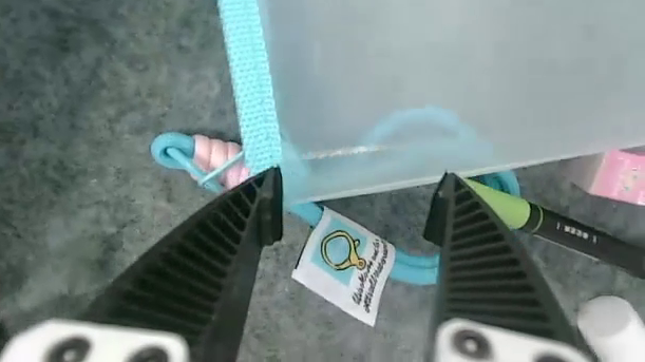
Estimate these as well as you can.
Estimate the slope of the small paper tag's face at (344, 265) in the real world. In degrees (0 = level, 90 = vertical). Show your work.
Normal (right, down, forward): x=0.06, y=0.38, z=-0.92
Up: x=0.07, y=0.39, z=-0.92
Result: 1 degree
